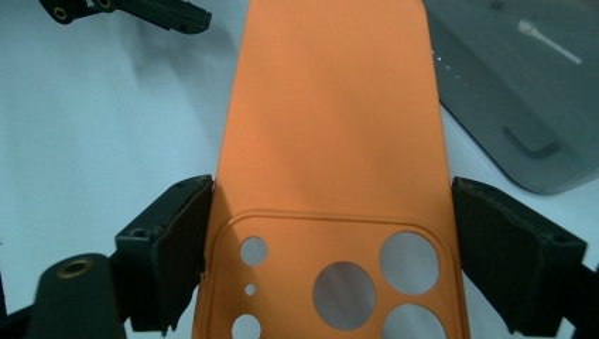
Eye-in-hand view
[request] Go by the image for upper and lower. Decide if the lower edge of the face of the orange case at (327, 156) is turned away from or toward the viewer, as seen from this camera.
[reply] toward the viewer
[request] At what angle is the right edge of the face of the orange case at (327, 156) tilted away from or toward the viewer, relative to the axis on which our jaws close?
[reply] 2° toward the viewer
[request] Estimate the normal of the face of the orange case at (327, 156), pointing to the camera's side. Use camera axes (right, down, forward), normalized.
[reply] (-0.02, -0.40, -0.92)
